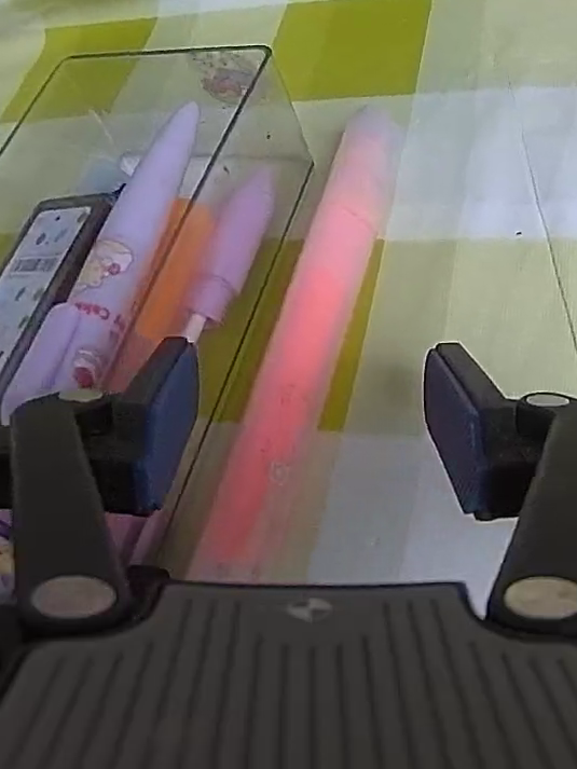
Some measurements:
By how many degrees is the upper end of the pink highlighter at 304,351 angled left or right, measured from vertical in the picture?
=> Right by 17°
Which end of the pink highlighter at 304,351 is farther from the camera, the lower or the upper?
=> Upper
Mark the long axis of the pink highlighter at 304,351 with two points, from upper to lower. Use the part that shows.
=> 376,114 and 229,585
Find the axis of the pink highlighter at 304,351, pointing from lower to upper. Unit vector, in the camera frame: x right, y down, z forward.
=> x=0.28, y=-0.88, z=0.38
